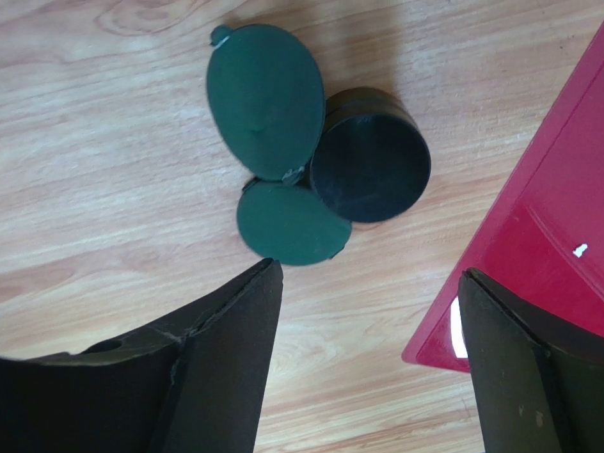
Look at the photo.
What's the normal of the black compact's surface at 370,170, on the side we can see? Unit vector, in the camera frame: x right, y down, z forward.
x=0.02, y=0.47, z=-0.88

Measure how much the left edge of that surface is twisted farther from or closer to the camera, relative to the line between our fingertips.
10 degrees closer

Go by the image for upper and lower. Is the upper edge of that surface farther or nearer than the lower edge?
nearer

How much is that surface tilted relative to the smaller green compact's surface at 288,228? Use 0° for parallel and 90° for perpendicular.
11 degrees

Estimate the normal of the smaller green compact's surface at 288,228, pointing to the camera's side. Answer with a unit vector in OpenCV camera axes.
x=-0.10, y=0.60, z=-0.79

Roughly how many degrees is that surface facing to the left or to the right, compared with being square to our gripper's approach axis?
2 degrees right

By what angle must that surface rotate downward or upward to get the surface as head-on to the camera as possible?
turn it 37 degrees up

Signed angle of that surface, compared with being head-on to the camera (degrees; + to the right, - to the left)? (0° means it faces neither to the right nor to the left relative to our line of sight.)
-9

